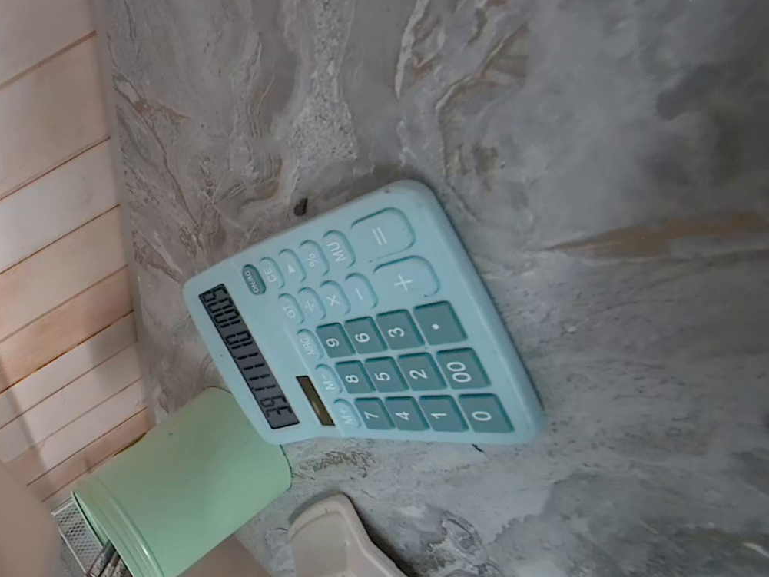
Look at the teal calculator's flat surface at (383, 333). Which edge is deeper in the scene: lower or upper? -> the lower edge
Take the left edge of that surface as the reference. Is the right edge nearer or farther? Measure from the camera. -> nearer
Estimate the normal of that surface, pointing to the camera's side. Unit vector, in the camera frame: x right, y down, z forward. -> [-0.47, 0.48, -0.74]
